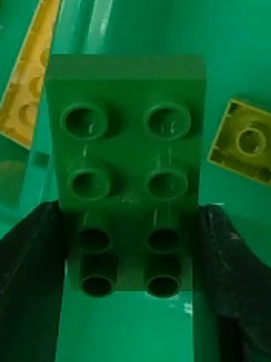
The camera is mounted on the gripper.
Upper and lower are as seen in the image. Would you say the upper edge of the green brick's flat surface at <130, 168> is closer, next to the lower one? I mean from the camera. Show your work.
Normal (right, down, forward): [-0.03, 0.60, -0.80]
Result: yes

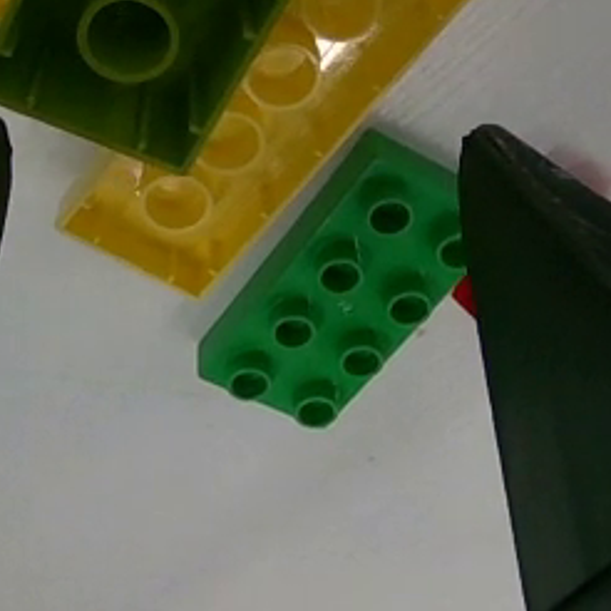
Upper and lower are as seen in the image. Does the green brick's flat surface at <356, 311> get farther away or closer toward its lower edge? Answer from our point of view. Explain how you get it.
Normal (right, down, forward): [0.04, 0.65, -0.76]
Result: farther away

